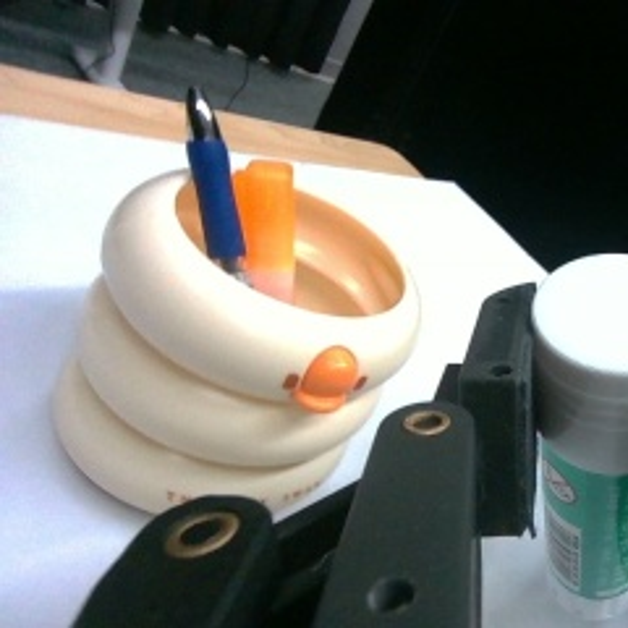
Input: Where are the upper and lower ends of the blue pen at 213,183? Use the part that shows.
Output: 196,87 and 229,271
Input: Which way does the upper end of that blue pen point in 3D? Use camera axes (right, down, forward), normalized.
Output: [-0.13, -0.96, -0.26]
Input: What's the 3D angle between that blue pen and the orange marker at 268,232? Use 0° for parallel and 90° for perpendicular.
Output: 9°
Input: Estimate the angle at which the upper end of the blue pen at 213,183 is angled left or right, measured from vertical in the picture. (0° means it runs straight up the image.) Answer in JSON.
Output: {"direction": "left", "degrees": 10}
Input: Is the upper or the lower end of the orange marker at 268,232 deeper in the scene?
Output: lower
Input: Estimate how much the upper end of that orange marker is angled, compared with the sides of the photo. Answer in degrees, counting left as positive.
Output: 2
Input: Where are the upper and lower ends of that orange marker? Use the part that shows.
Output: 266,160 and 270,302
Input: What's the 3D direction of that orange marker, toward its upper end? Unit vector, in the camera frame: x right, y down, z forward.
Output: [0.00, -0.93, -0.36]
